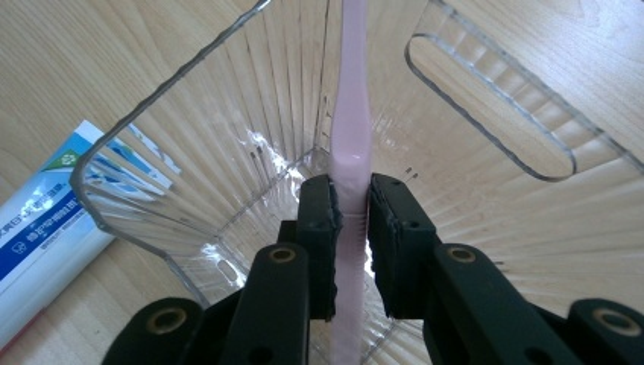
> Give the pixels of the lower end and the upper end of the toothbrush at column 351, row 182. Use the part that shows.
column 349, row 364 and column 353, row 0
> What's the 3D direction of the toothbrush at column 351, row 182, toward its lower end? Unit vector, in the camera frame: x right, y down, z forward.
x=0.00, y=0.99, z=0.16
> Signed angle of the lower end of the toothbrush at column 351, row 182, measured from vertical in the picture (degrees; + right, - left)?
-1
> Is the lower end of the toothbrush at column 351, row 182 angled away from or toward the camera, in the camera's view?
Away.
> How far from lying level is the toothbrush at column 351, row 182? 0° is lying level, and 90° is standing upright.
25°.
